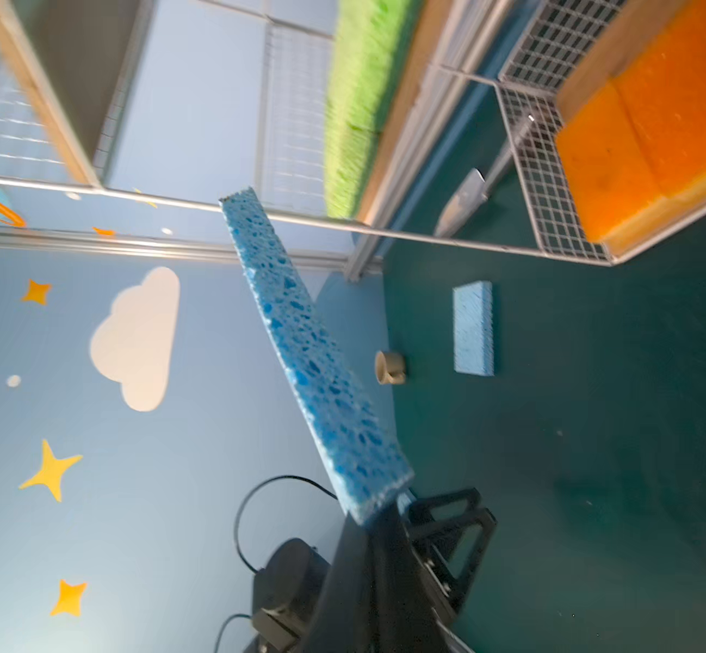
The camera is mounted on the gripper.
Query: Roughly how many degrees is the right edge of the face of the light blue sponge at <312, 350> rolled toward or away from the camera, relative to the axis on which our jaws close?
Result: away by 3°
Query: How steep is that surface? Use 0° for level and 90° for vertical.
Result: 80°
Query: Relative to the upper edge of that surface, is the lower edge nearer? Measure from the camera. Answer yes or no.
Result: yes
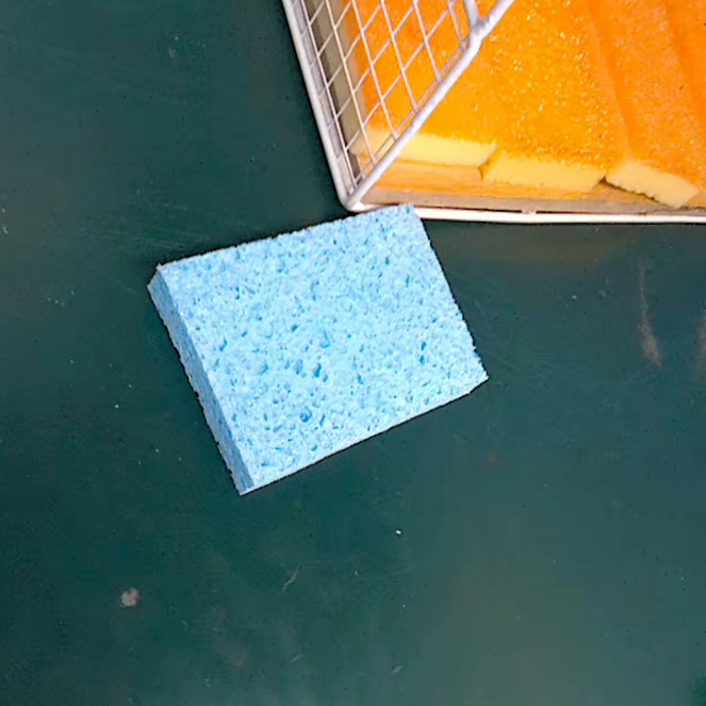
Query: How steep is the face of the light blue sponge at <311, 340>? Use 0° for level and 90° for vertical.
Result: 1°
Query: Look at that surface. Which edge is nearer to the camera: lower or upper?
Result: lower
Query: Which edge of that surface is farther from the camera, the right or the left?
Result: right
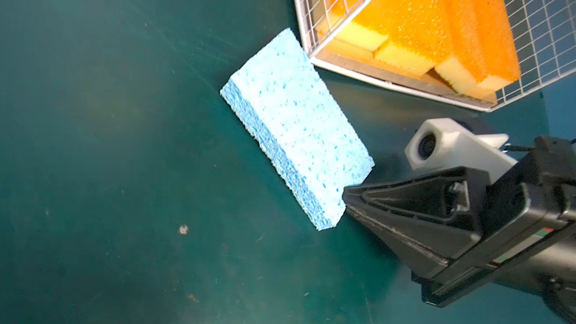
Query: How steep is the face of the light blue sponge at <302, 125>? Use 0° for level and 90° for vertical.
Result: 4°
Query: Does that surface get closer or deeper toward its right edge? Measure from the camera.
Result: deeper
